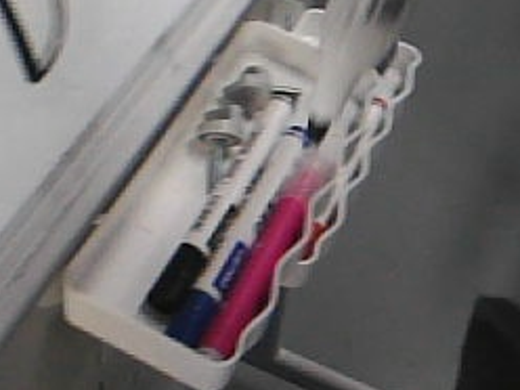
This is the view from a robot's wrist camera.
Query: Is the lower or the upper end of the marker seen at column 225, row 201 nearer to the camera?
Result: the lower end
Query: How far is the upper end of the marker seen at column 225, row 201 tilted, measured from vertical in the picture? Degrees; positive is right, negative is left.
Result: 32
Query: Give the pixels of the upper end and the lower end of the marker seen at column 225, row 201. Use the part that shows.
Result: column 292, row 95 and column 157, row 310
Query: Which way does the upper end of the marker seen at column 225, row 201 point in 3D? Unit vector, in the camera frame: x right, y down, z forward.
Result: x=0.42, y=-0.69, z=0.59
